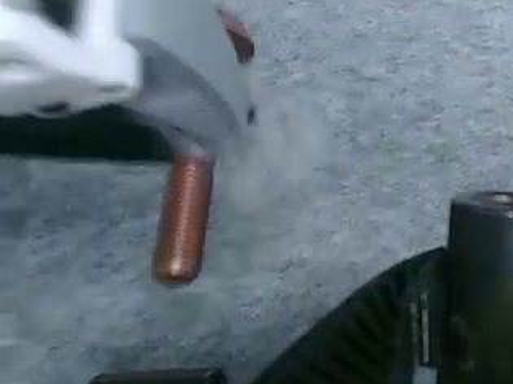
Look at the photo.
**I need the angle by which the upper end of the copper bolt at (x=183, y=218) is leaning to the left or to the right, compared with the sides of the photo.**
9° right.

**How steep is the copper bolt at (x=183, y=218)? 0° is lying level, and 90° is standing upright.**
29°.

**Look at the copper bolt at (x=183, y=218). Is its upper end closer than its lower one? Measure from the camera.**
No.

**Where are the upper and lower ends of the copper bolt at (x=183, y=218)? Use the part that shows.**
(x=193, y=154) and (x=173, y=284)

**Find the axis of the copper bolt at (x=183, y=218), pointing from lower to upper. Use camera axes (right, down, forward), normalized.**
x=0.10, y=-0.96, z=0.26

